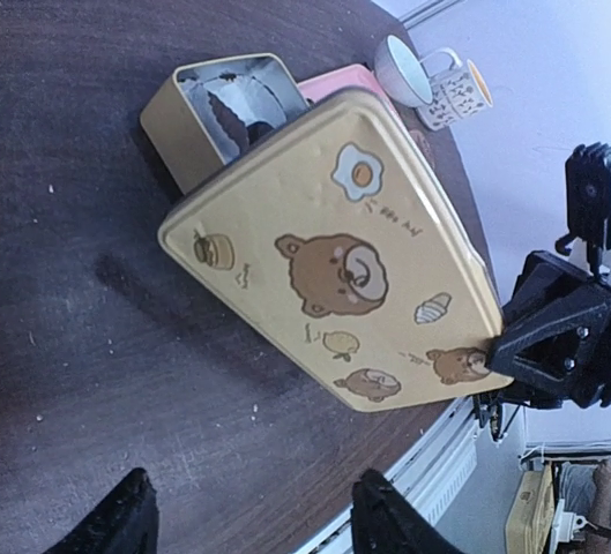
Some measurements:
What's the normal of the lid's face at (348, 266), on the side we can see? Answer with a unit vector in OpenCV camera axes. (-0.15, 0.68, -0.72)
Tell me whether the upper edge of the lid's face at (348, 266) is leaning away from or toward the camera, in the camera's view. Toward
